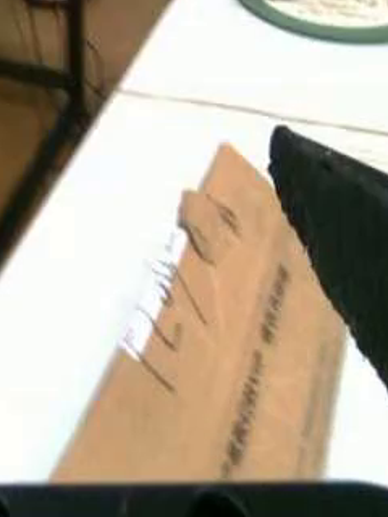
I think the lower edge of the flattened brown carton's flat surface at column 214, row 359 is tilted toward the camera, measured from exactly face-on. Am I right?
yes
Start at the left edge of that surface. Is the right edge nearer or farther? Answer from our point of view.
farther
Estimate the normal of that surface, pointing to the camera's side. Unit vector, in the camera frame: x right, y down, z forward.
x=0.62, y=-0.41, z=-0.67
